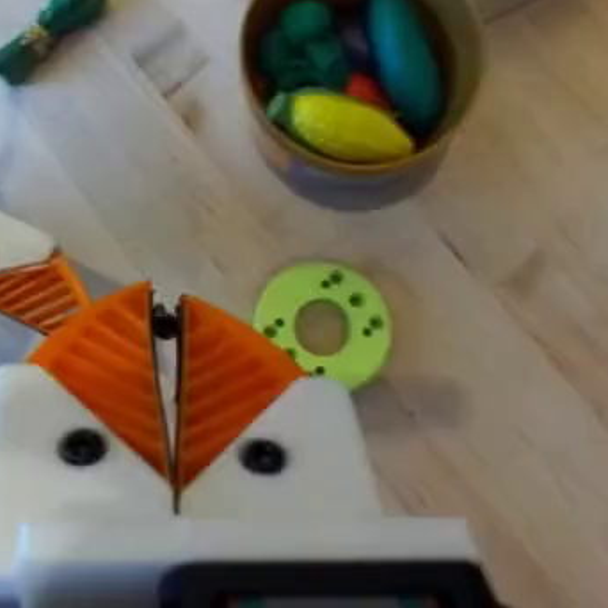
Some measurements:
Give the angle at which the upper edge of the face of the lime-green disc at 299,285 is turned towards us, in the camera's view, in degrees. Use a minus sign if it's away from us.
-7
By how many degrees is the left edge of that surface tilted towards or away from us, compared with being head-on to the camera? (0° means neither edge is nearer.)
6 degrees towards
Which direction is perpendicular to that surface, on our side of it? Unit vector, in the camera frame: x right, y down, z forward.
[0.11, -0.09, -0.99]
